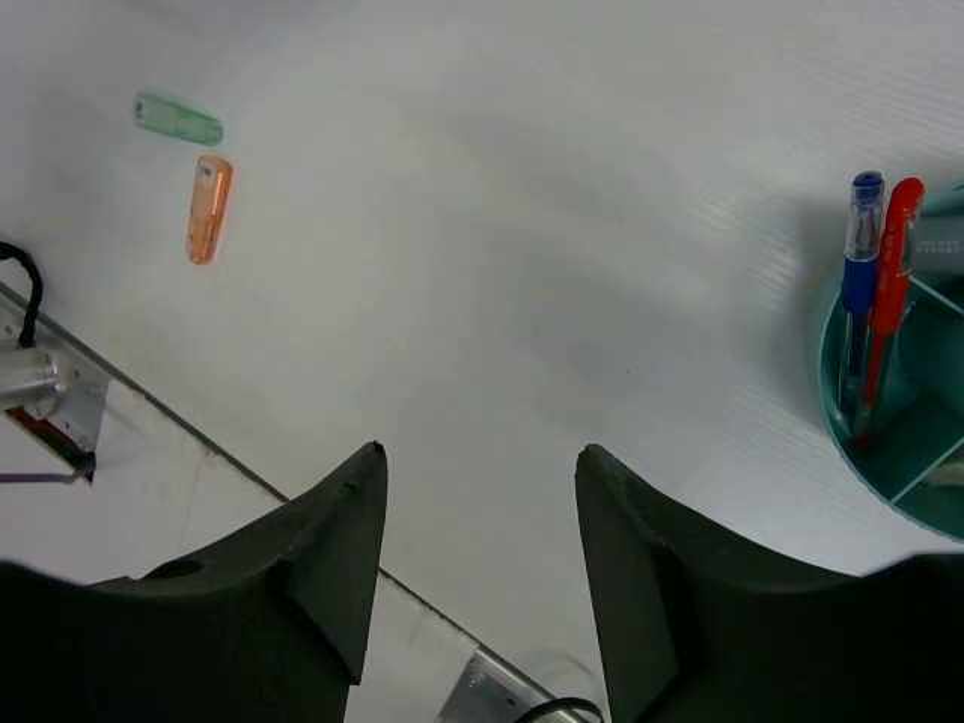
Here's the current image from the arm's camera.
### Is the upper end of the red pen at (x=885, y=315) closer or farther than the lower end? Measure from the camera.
Closer

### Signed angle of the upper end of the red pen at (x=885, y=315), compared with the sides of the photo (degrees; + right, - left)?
10

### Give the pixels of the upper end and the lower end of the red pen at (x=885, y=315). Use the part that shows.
(x=909, y=178) and (x=863, y=444)

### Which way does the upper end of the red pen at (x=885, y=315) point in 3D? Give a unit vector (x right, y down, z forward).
[-0.34, -0.67, -0.66]

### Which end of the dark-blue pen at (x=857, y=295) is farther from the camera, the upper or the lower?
Lower

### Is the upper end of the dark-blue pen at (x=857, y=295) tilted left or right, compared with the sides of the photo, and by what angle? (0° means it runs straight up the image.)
6 degrees right

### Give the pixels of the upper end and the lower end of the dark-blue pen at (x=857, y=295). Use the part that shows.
(x=869, y=172) and (x=846, y=413)

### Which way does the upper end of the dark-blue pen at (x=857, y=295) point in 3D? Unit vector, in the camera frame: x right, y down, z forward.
[-0.35, -0.67, -0.66]

